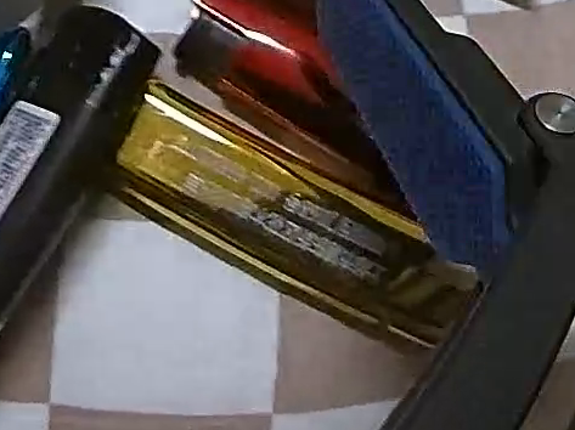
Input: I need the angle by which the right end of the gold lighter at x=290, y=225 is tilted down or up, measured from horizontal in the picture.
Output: 30° down
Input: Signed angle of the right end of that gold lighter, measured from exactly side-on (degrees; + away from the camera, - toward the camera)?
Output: 6
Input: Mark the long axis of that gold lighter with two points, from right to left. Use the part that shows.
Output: x=461, y=316 and x=122, y=120
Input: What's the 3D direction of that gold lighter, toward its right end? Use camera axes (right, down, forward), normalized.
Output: x=0.84, y=0.54, z=0.08
